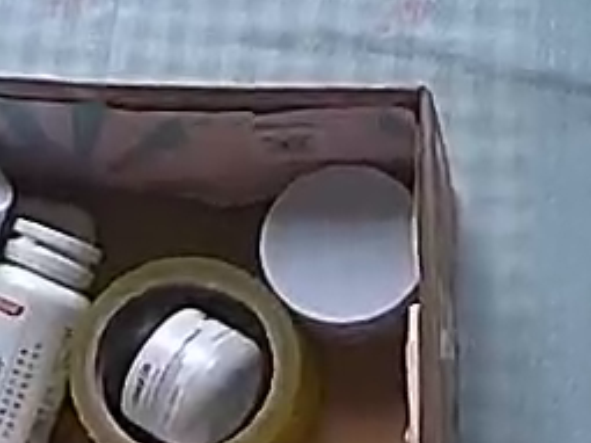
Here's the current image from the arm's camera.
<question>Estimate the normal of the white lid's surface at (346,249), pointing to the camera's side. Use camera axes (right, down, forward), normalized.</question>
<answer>(-0.21, -0.31, -0.93)</answer>
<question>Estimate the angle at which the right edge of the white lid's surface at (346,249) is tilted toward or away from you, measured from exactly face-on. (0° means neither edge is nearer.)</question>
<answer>11 degrees toward</answer>
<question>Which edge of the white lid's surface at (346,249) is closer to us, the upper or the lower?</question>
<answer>Lower</answer>
